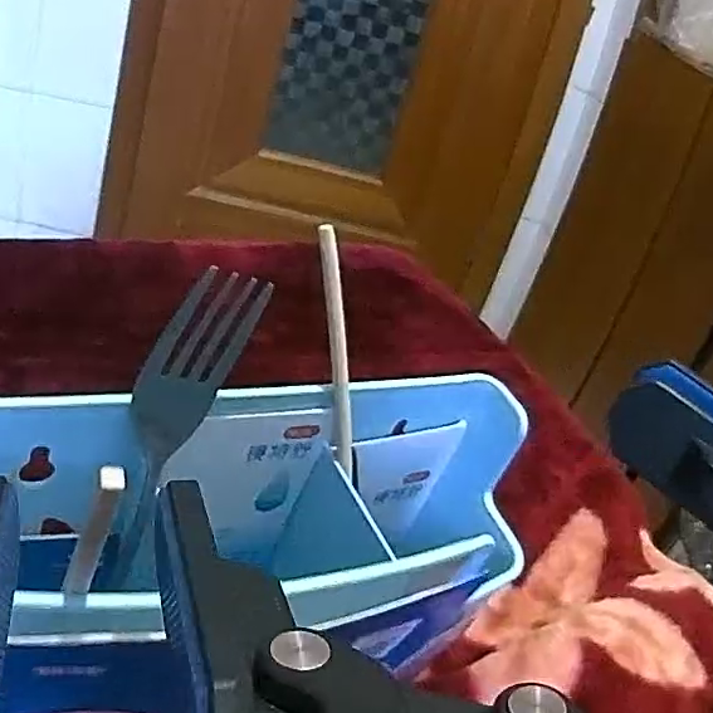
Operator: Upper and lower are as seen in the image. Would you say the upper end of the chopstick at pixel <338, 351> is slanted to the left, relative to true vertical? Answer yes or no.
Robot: yes
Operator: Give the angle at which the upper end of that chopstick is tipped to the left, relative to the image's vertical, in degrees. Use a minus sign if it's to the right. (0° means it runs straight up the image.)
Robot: 4
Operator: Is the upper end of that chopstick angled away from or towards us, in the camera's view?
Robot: towards us
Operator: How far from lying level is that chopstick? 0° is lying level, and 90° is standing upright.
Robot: 66 deg
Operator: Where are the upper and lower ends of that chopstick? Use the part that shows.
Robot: <326, 224> and <346, 478>
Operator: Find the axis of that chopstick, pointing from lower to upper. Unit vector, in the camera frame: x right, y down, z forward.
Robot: [-0.07, -0.90, -0.44]
